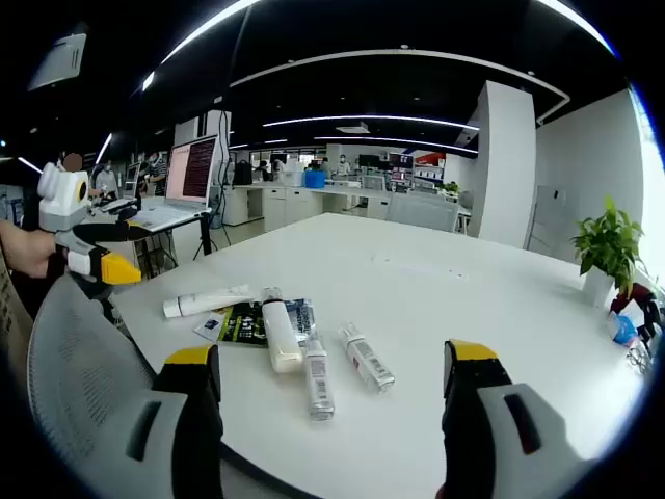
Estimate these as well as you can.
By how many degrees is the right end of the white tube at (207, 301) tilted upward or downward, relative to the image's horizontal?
12° up

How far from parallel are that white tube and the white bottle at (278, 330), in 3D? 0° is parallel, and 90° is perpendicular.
71°

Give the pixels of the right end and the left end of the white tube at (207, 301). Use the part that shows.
(251, 291) and (163, 310)

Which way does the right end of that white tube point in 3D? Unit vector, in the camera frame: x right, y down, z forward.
[0.77, -0.14, 0.62]

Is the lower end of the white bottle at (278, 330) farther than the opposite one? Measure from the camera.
No

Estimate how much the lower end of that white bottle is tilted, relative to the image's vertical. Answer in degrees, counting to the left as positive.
-13

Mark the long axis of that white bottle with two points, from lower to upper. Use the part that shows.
(289, 372) and (269, 287)

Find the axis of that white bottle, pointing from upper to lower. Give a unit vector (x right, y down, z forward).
[0.35, 0.38, -0.86]

